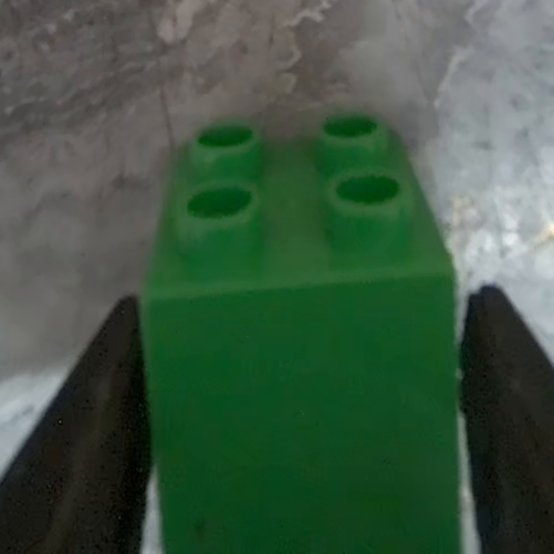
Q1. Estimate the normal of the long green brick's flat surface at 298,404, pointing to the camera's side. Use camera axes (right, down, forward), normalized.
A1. x=-0.04, y=0.52, z=-0.85

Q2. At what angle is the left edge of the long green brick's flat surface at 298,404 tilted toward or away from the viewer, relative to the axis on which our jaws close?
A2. away from the viewer by 1°

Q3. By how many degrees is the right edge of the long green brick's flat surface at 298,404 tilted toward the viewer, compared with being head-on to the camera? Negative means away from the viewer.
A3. 1

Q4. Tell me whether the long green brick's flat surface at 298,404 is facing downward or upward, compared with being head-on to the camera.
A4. downward

